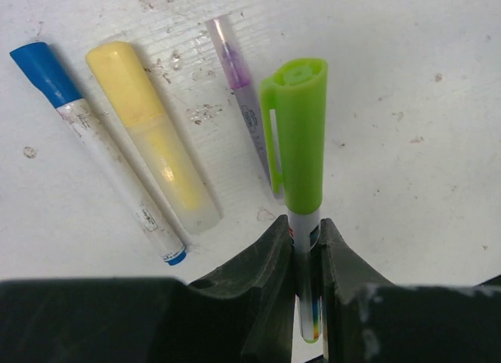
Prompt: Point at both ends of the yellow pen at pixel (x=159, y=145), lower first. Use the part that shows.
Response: (x=206, y=230) and (x=104, y=44)

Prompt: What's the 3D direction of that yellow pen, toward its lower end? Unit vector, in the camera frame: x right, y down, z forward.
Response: x=0.36, y=0.85, z=0.39

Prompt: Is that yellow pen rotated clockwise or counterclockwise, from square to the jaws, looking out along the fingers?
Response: counterclockwise

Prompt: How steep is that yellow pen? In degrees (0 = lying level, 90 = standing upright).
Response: 5 degrees

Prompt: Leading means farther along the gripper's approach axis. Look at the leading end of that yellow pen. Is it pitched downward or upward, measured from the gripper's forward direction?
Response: upward

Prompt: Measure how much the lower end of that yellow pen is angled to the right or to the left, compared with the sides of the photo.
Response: 29 degrees to the right

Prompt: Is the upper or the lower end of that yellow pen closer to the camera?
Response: the upper end

